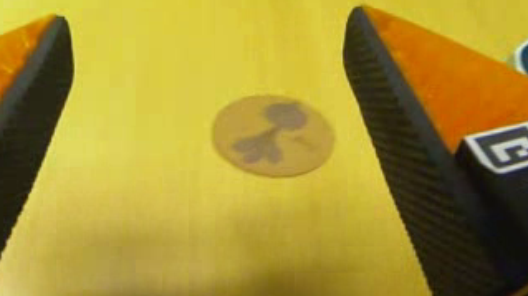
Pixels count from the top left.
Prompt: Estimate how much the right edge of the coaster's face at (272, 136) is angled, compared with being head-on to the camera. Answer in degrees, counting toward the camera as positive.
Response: -18

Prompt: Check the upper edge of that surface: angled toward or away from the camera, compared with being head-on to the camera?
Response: away from the camera

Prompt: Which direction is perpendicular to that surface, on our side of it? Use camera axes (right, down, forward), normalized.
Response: [0.25, -0.50, -0.83]

